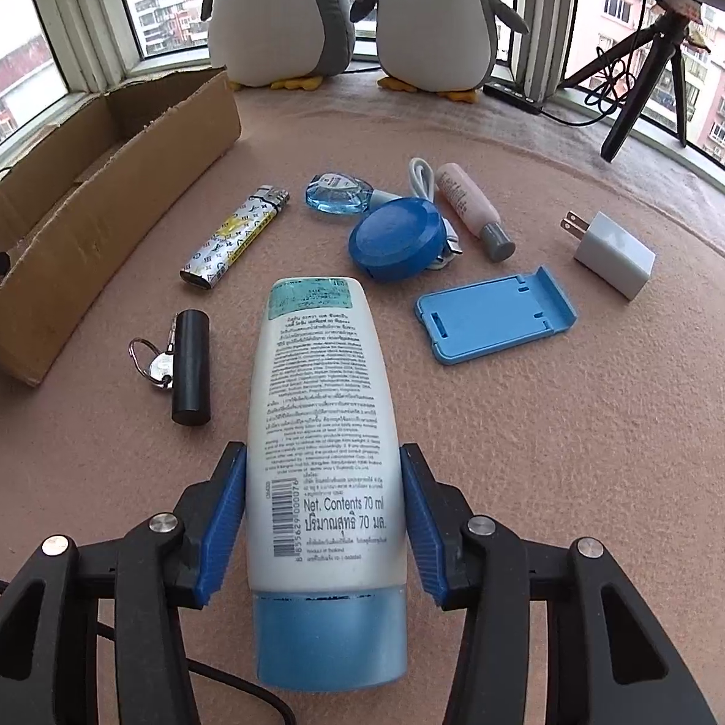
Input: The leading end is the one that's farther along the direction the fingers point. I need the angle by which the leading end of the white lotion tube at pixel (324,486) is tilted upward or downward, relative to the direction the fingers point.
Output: 45 degrees up
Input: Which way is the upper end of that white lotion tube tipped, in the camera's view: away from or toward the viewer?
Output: away
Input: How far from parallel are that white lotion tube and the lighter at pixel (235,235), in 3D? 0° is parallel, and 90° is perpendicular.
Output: 29 degrees
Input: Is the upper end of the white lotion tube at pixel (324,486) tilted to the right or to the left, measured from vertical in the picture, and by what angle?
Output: 1 degree left
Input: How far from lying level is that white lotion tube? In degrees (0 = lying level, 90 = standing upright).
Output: 0 degrees
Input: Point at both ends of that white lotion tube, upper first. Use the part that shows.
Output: (320,276) and (328,692)
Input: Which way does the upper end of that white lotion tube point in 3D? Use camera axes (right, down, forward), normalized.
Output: [-0.07, -0.87, 0.48]
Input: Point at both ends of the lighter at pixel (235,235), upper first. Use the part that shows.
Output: (282,186) and (190,286)
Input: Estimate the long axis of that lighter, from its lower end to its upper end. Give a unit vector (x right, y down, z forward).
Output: [0.42, -0.79, 0.45]
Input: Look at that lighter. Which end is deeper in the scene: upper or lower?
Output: upper
